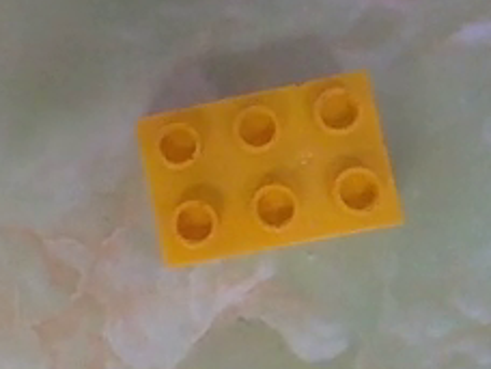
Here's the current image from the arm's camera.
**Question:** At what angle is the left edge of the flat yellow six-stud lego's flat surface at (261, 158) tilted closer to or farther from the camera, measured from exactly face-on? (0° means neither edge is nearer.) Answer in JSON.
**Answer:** {"direction": "closer", "degrees": 3}

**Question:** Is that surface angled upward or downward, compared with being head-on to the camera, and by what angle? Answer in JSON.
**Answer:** {"direction": "up", "degrees": 5}

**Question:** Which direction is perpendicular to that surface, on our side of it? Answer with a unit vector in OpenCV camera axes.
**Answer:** (0.04, -0.06, -1.00)

